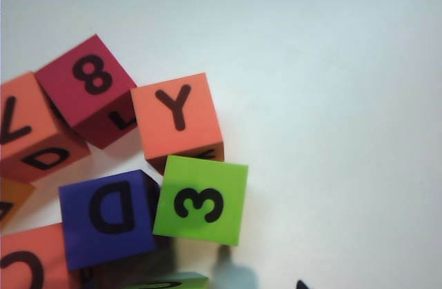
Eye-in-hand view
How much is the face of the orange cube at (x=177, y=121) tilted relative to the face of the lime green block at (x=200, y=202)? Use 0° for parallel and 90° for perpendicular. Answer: 1 degree
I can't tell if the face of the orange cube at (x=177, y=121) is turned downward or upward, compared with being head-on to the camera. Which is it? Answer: upward
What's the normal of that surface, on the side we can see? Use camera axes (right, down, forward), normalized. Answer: (-0.04, -0.30, -0.95)
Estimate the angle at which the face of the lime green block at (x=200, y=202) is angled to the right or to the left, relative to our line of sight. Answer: to the left by 5 degrees
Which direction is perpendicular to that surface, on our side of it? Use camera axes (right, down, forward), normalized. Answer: (-0.03, -0.31, -0.95)
